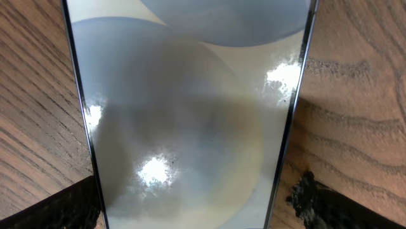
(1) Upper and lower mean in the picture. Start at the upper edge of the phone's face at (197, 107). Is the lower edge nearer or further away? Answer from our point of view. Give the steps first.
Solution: Normal (right, down, forward): [-0.01, 0.36, -0.93]
Result: Further away.
